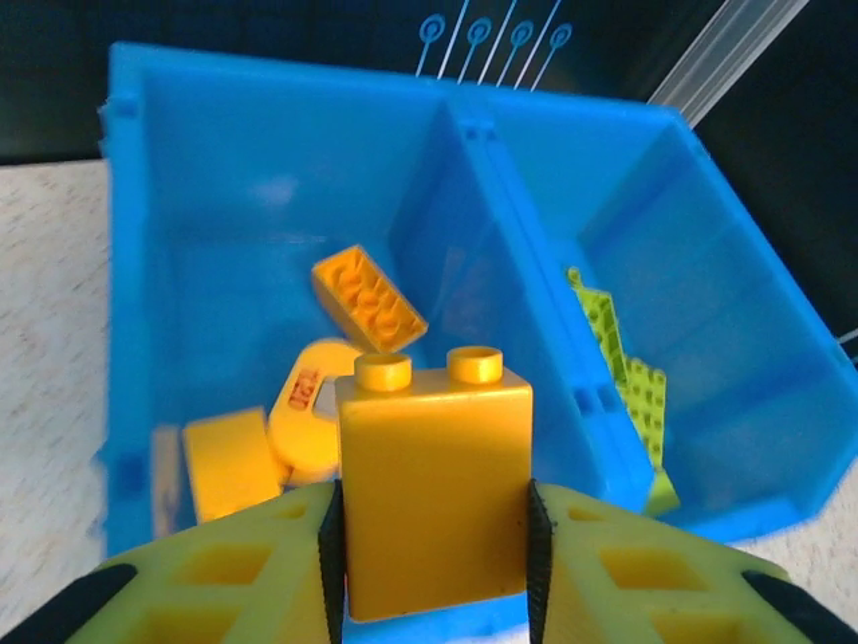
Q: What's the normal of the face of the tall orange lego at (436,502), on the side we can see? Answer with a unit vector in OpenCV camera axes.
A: [0.17, 0.16, -0.97]
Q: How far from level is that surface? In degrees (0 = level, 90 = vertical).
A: 40°.
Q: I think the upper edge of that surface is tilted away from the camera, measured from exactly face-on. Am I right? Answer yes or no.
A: No.
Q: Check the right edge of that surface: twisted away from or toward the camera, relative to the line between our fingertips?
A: Away.
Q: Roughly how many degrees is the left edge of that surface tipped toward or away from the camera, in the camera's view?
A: Toward by 12°.
